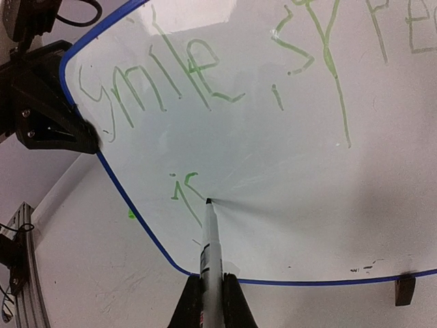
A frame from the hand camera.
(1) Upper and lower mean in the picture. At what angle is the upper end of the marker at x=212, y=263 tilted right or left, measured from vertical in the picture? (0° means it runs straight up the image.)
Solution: 1° left
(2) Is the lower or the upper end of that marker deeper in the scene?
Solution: upper
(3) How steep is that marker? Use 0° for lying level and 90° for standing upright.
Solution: 18°
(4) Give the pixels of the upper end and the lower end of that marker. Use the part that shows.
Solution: x=211, y=198 and x=213, y=327
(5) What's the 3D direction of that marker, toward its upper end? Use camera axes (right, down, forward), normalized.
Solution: x=-0.03, y=-0.44, z=0.90
